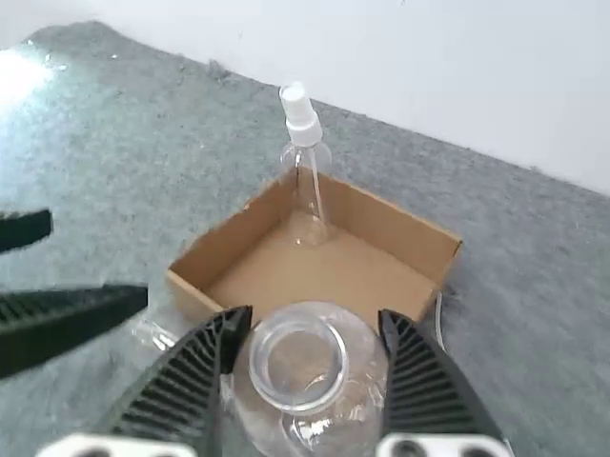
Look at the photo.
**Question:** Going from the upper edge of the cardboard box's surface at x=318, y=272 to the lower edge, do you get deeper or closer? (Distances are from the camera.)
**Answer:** Closer.

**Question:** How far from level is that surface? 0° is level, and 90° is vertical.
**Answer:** 1 degree.

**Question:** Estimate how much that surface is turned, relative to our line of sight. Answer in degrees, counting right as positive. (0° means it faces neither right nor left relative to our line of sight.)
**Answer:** 1

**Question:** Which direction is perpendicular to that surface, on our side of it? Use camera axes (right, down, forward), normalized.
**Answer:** [0.00, -0.65, -0.76]

